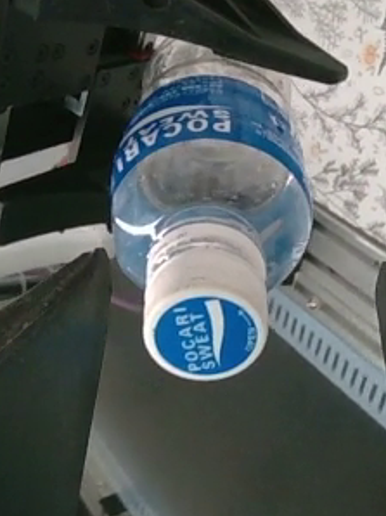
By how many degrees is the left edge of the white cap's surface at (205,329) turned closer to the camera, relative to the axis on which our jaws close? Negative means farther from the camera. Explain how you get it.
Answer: Normal (right, down, forward): x=-0.06, y=0.53, z=-0.84
Line between the fingertips: x=1.00, y=0.01, z=-0.09
Result: 1
